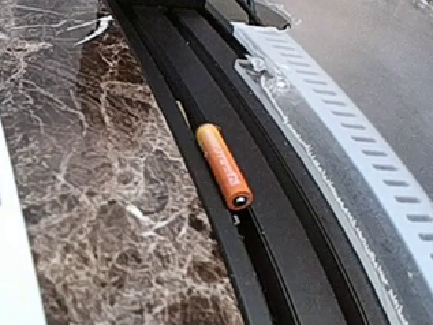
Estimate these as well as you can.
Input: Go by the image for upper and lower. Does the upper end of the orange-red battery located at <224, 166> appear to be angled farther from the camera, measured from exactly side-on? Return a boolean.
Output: True
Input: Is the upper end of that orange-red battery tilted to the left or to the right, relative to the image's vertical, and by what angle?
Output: 27 degrees to the left.
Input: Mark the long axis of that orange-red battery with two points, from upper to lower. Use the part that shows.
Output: <202, 125> and <244, 208>
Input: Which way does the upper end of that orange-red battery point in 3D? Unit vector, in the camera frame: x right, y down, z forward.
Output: [-0.32, -0.63, 0.71]
